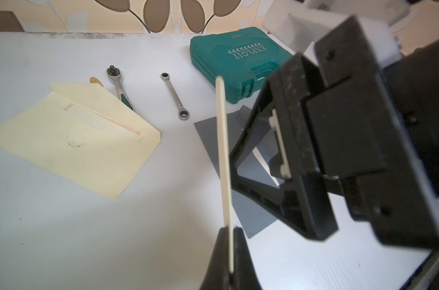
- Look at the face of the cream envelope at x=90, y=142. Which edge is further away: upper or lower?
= Upper
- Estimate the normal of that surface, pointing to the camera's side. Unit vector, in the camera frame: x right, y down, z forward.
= [0.12, -0.53, -0.84]
